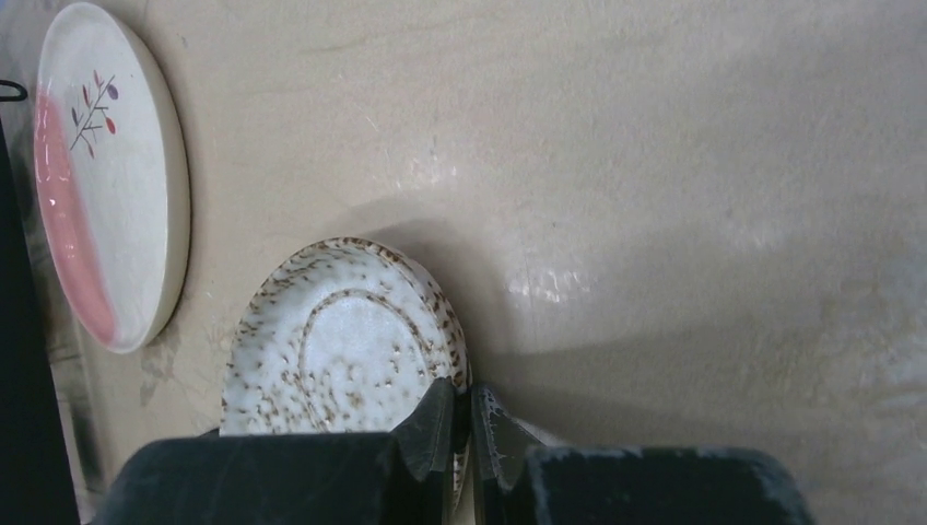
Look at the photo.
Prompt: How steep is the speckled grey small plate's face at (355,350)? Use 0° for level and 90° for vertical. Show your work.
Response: Normal (right, down, forward): x=-0.52, y=0.13, z=-0.85
Up: x=-0.58, y=0.11, z=-0.81
Result: 5 degrees.

